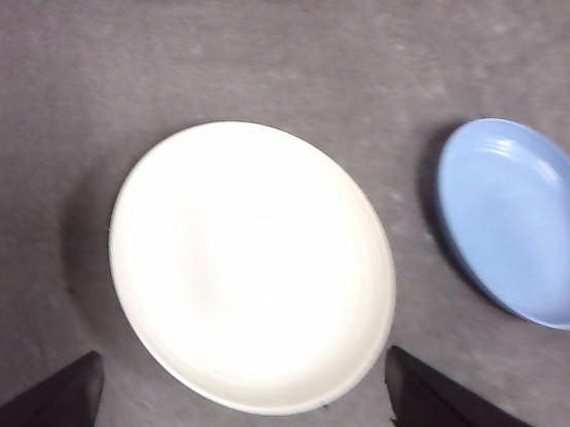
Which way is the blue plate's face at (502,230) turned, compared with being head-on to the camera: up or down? up
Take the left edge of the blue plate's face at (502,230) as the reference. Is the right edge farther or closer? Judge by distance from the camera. farther
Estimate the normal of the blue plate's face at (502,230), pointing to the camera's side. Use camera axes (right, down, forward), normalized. x=0.41, y=-0.39, z=-0.83
